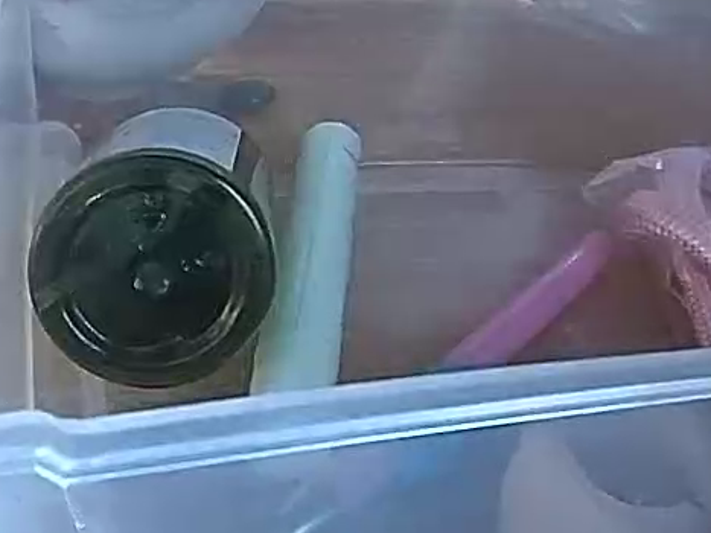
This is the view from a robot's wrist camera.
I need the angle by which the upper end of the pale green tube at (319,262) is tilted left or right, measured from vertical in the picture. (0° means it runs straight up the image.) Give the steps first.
Ends: upper (341,123); lower (298,401)
Result: right by 9 degrees
